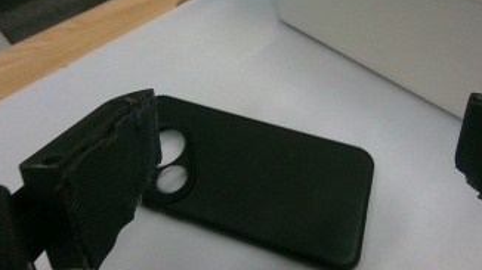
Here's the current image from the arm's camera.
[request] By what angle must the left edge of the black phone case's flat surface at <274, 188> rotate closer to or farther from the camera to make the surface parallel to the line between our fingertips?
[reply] turn it 1 degree farther from the camera
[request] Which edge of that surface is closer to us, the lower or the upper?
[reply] the lower edge
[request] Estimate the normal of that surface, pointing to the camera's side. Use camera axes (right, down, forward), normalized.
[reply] (-0.08, -0.55, -0.83)
